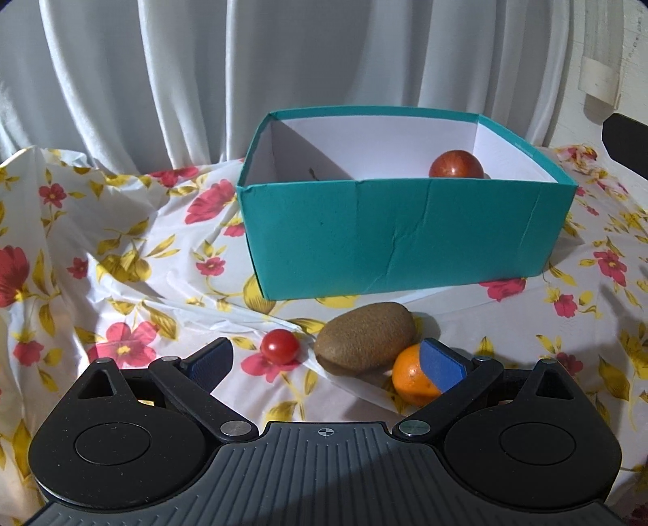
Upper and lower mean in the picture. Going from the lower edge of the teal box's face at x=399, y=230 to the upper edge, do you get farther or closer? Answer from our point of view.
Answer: Closer
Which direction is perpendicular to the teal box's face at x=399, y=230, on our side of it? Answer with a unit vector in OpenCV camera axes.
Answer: [0.06, 0.68, -0.73]
